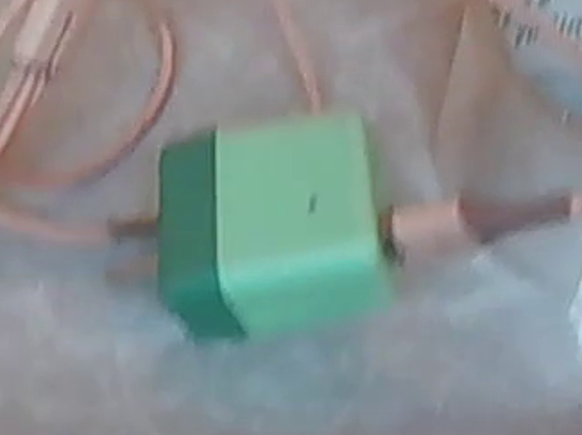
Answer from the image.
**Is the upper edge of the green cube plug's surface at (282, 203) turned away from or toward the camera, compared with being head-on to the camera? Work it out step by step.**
Normal (right, down, forward): [-0.17, -0.52, -0.83]
Result: Away from the camera.

